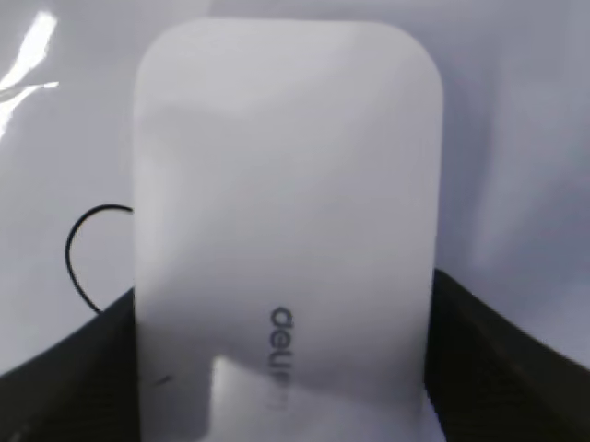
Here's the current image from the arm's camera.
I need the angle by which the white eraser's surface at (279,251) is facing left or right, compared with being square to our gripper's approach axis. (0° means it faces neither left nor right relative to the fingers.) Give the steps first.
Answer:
Normal (right, down, forward): [0.03, 0.15, -0.99]
Fingers: [-0.02, -0.45, 0.89]
Result: 0 deg
